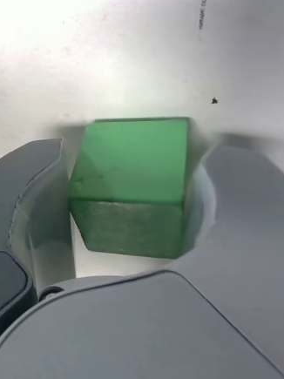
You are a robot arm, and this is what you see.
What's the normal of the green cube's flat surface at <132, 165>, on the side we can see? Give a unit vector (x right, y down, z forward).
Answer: x=-0.10, y=-0.63, z=-0.77
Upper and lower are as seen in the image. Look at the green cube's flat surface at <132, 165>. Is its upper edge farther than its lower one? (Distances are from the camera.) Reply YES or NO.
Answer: YES
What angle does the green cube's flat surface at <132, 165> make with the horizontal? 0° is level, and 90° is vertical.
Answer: 80 deg
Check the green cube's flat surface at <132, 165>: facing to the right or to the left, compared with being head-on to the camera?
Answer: Left
